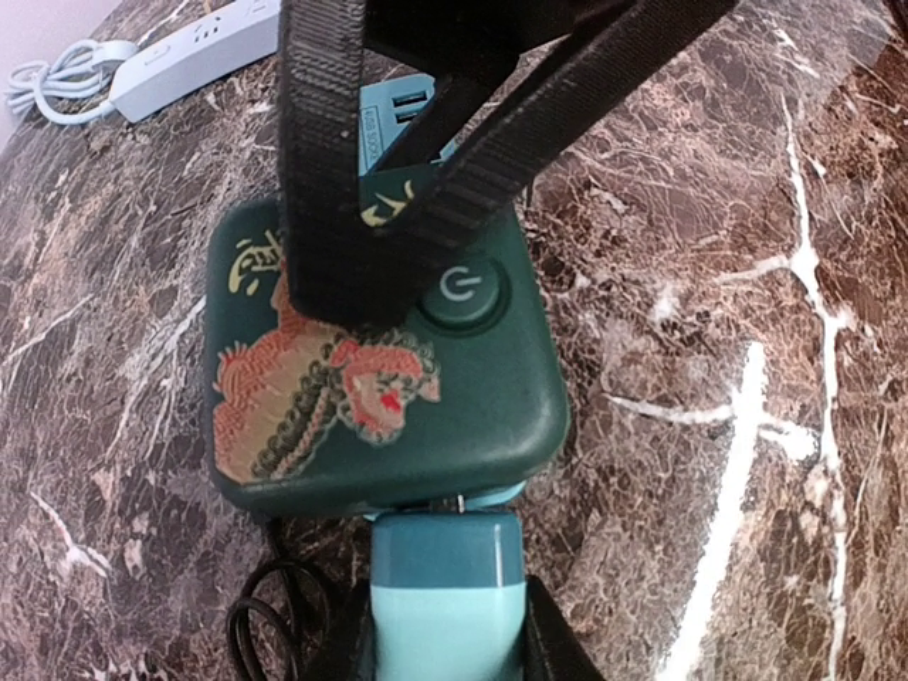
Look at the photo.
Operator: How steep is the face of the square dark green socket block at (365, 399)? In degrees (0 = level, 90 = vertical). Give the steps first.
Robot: Normal (right, down, forward): x=-0.02, y=-0.34, z=-0.94
Up: x=-0.14, y=-0.33, z=-0.93
Result: 7 degrees
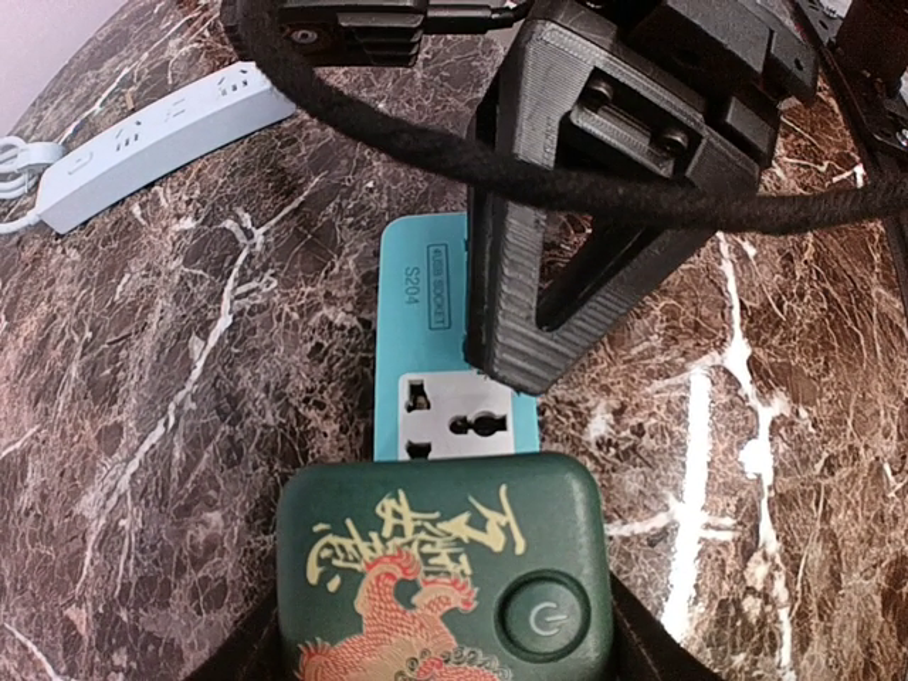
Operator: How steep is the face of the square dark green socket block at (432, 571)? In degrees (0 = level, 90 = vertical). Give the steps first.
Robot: Normal (right, down, forward): x=0.02, y=-0.44, z=-0.90
Up: x=-0.06, y=-0.40, z=-0.91
Result: 5 degrees
